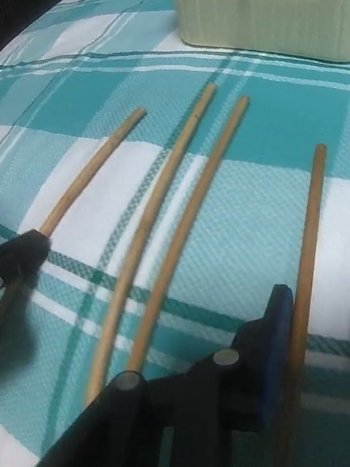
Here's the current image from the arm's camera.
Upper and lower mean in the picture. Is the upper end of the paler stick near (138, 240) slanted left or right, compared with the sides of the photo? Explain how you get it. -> Ends: upper (214, 84); lower (92, 406)
Result: right
